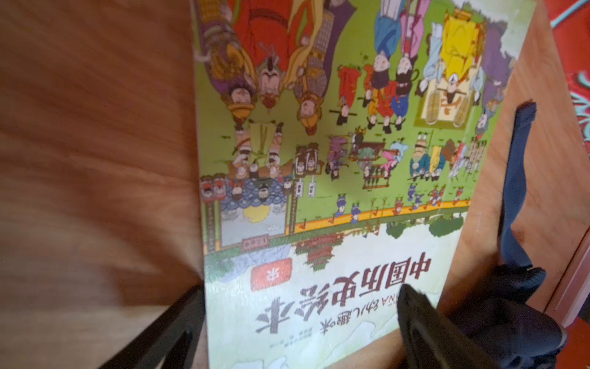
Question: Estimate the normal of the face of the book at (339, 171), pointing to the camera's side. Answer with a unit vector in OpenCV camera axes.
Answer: [0.40, 0.33, -0.86]

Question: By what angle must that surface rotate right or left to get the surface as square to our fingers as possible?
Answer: Turn it 24 deg left.

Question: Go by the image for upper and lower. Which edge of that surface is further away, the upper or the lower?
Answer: Lower.

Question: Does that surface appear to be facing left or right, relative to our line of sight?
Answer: Right.

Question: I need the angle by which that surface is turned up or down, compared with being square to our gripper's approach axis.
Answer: 7 deg up.

